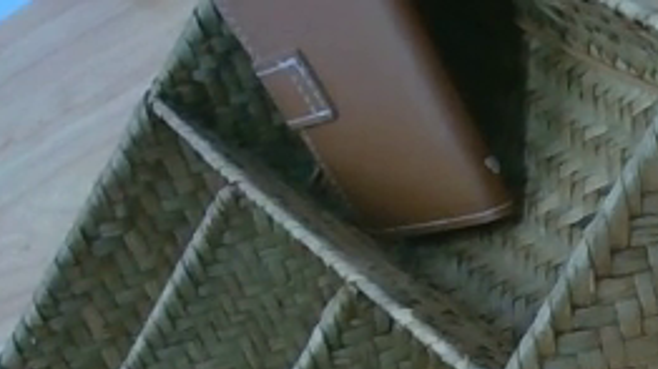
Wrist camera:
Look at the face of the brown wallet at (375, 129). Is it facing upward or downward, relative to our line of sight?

downward

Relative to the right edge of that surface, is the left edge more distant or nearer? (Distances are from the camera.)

more distant

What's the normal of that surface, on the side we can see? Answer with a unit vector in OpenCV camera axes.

x=-0.67, y=0.38, z=-0.63

